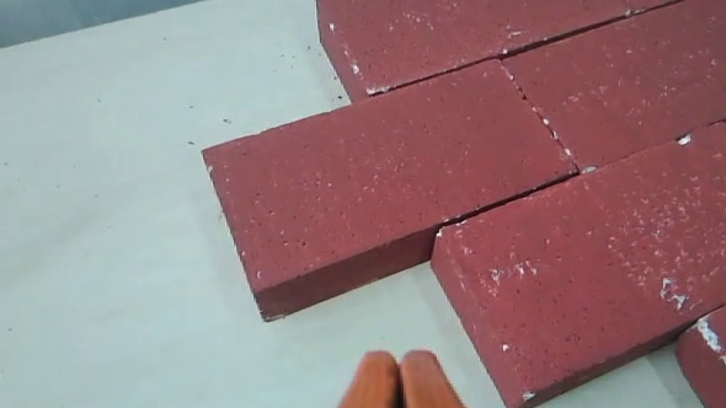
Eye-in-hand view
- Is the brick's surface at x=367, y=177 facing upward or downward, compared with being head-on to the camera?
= up
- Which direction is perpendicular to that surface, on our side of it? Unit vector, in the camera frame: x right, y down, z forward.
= (-0.02, -0.54, -0.84)
